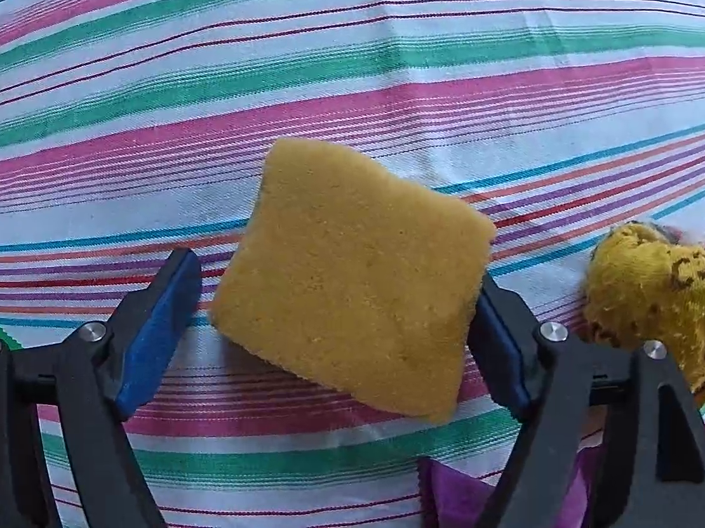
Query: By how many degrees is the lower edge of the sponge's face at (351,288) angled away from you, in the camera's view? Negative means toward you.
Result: 5
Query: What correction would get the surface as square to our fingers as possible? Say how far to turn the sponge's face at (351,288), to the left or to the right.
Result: turn it 3 degrees right
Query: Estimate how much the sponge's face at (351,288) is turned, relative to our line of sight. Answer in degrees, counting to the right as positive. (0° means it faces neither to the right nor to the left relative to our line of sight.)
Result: 2
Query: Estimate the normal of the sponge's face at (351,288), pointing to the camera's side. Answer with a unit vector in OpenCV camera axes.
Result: [0.05, 0.03, -1.00]
